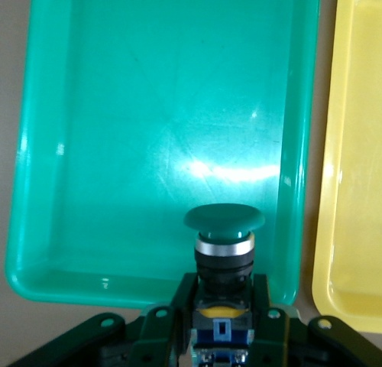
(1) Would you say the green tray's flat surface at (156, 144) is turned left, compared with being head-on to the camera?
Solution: yes
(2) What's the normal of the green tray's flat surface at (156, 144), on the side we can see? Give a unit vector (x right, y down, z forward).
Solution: [-0.17, -0.03, -0.99]
